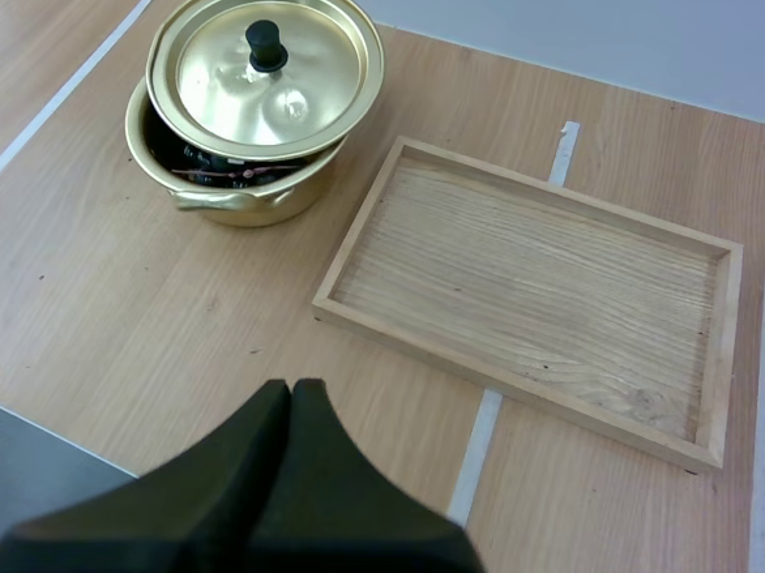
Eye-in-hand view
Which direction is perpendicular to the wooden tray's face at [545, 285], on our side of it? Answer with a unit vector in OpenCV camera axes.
[0.02, -0.41, -0.91]
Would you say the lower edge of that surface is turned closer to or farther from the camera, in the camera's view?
Closer.
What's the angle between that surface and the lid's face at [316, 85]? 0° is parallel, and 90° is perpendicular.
5°.
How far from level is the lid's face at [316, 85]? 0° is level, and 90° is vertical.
6°.
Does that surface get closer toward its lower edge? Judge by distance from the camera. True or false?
True.
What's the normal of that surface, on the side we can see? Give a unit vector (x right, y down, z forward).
[0.05, -0.33, -0.94]
